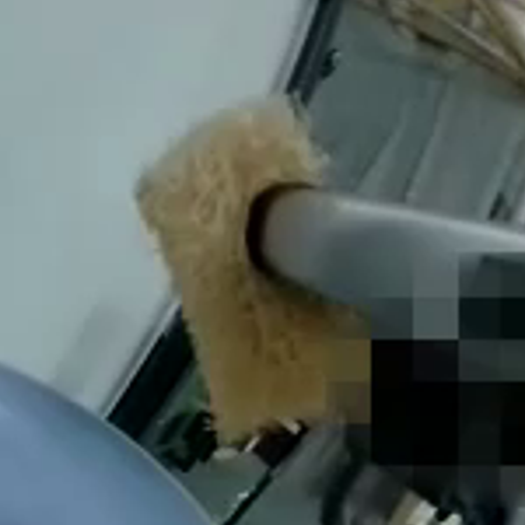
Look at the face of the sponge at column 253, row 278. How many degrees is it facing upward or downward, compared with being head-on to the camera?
down by 3 degrees
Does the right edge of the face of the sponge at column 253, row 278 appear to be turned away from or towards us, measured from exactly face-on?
away
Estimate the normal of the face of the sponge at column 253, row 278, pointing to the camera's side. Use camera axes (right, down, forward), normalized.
x=0.28, y=0.03, z=-0.96
